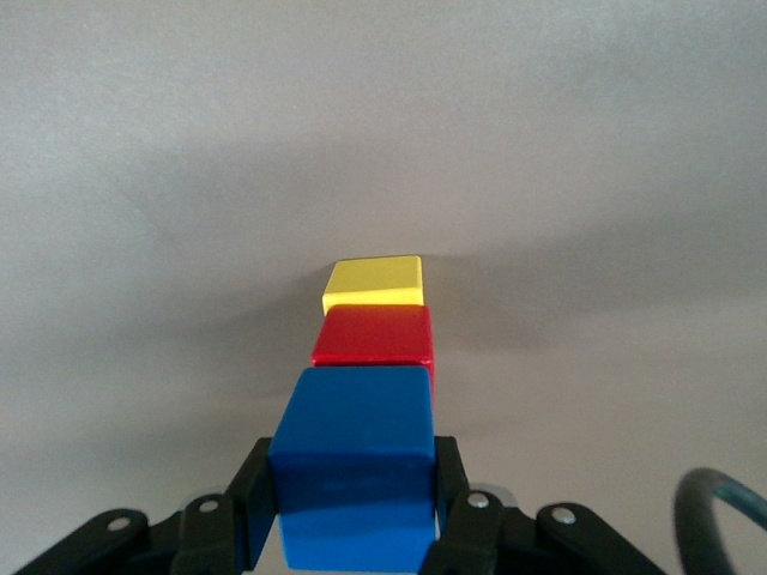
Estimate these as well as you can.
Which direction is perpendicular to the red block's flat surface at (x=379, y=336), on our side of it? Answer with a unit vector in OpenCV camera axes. (-0.06, -0.91, -0.41)
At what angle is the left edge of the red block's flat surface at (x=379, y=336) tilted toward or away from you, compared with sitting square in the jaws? 3 degrees away from me.
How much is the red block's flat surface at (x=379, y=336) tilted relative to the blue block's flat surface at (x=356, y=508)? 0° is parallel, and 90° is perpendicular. 82 degrees.
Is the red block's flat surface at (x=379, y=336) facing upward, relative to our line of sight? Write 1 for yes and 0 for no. 1
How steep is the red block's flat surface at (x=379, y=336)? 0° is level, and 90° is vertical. 90 degrees.
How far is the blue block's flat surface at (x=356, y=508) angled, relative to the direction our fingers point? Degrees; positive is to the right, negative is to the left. -3
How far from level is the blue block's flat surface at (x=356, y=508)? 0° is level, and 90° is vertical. 8 degrees.
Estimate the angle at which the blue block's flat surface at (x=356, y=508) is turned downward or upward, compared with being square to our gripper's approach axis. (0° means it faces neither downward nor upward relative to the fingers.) 10 degrees downward.
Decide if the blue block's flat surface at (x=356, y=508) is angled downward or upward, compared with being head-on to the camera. Downward.
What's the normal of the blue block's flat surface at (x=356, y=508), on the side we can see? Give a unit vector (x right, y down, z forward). (-0.04, 0.28, -0.96)
